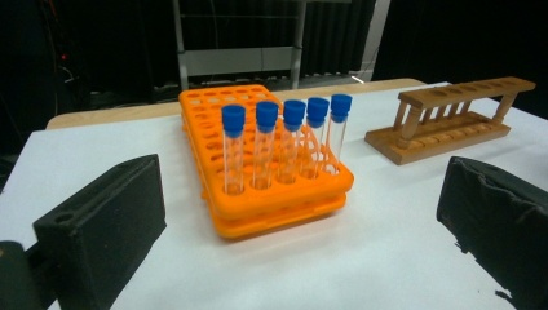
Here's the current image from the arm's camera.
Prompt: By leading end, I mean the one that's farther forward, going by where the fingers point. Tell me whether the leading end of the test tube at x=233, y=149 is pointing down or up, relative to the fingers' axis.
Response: Down.

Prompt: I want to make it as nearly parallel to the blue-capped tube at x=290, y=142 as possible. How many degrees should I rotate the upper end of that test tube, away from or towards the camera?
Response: Turn it 5 degrees towards the camera.

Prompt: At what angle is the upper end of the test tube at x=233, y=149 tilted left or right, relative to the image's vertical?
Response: 1 degree left.

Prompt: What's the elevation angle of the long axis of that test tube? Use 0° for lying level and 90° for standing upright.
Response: 89 degrees.

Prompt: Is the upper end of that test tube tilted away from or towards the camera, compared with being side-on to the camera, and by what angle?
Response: 33 degrees towards.

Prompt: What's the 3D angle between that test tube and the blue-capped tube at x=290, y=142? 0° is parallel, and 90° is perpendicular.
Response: 6 degrees.

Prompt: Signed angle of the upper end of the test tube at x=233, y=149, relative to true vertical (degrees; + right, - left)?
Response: 0

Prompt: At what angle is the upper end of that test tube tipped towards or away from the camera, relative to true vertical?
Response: 1 degree towards.

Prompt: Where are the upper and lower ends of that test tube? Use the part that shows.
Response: x=232, y=105 and x=233, y=194

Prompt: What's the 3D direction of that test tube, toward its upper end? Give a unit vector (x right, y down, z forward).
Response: [0.07, -0.84, -0.55]

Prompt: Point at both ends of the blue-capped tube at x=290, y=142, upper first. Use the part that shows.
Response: x=294, y=100 and x=286, y=183

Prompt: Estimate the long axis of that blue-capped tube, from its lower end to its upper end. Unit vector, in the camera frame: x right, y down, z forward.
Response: [0.04, -0.78, -0.62]

